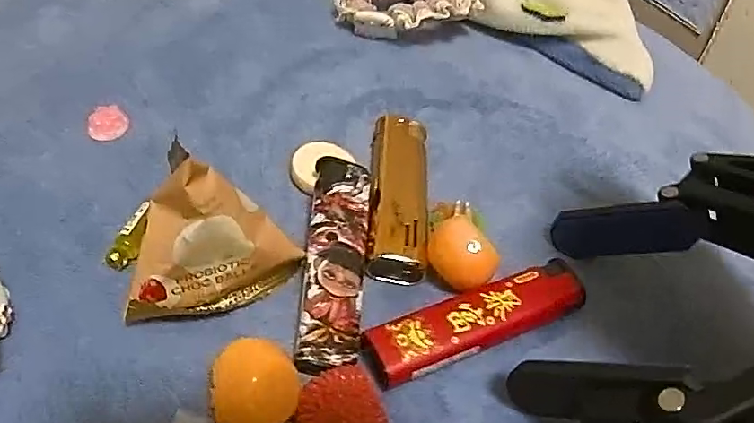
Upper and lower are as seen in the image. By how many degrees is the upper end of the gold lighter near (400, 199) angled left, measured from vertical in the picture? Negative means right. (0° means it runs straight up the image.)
-2
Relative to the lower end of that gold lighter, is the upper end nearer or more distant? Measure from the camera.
more distant
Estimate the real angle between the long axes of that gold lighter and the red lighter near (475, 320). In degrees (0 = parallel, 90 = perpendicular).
58 deg
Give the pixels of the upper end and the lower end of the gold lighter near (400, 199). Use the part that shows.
(401, 115) and (396, 284)
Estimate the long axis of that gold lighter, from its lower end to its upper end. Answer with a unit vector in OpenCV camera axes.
[0.06, -0.70, 0.72]
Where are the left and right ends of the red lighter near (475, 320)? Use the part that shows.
(370, 361) and (579, 278)
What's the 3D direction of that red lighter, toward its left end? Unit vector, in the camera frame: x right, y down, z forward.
[-0.87, 0.27, -0.40]
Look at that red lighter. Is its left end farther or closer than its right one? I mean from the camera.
closer
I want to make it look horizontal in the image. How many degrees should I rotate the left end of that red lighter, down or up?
turn it 22 deg up
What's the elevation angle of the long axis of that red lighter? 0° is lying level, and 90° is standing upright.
3 deg
